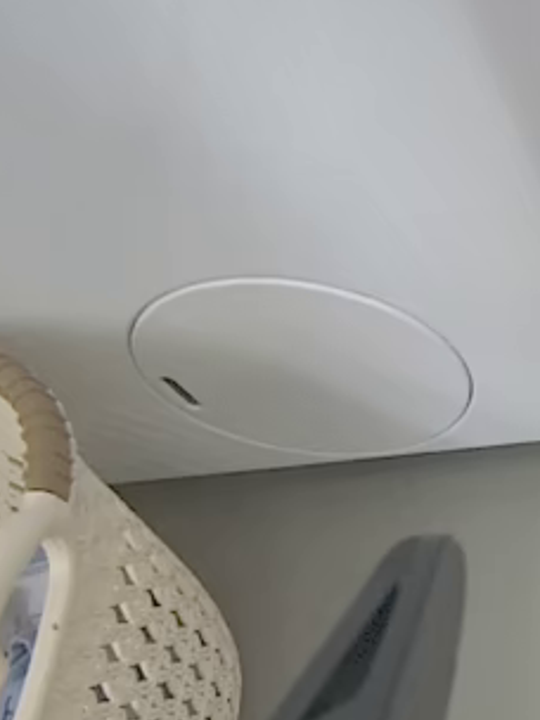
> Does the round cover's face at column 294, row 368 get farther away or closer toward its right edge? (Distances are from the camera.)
closer
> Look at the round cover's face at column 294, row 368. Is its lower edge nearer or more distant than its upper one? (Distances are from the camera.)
more distant
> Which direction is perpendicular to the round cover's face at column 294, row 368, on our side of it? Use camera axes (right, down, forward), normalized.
(-0.18, 0.85, -0.50)
